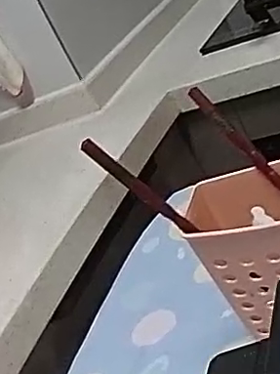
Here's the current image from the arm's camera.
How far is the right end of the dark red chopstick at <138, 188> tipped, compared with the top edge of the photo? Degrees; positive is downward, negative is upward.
39
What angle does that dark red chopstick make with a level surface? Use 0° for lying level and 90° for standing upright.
69°.
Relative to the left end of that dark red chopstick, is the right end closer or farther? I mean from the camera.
Farther.
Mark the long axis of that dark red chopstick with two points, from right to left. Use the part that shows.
<197, 234> and <81, 141>
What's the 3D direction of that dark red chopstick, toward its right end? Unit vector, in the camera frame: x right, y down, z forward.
x=0.76, y=0.60, z=0.26
